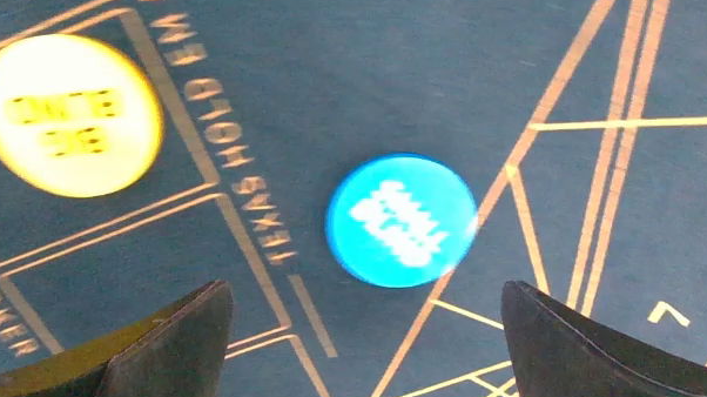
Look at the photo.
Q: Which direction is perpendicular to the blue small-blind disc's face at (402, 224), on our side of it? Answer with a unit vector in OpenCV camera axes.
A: (0.03, 0.34, -0.94)
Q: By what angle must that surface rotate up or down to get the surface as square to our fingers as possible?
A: turn it down by 27°
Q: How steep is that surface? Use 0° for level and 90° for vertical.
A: 1°
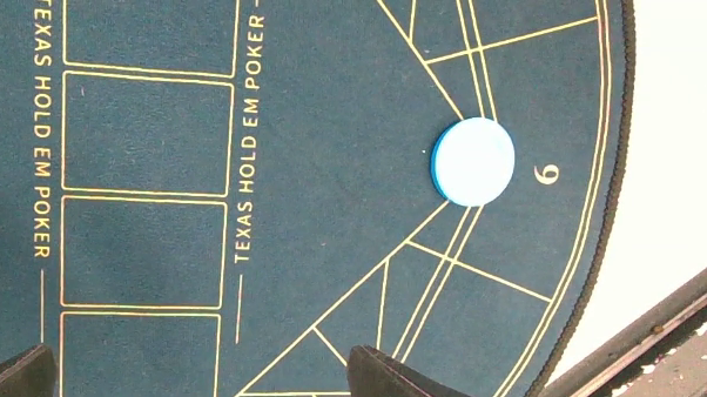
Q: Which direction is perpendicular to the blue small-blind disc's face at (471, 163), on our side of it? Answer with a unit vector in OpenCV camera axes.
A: (0.37, 0.00, -0.93)
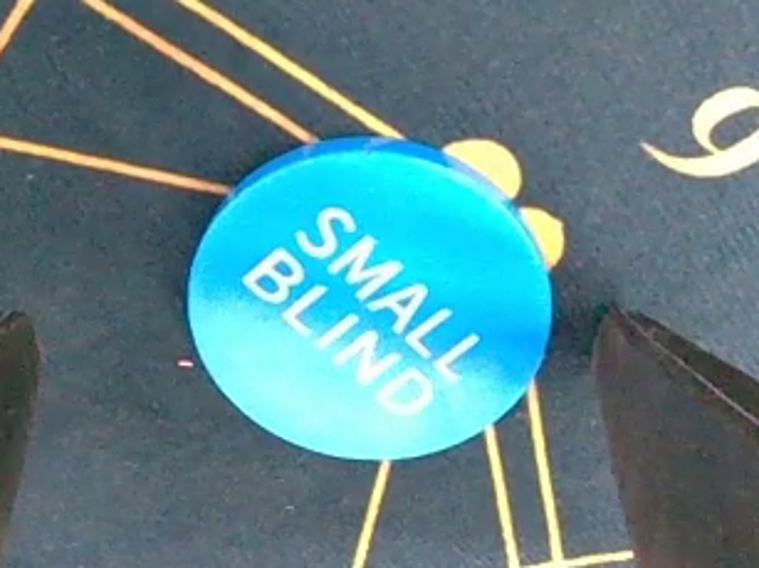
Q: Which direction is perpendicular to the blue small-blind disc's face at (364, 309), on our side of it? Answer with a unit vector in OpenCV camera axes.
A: (-0.05, 0.50, -0.87)
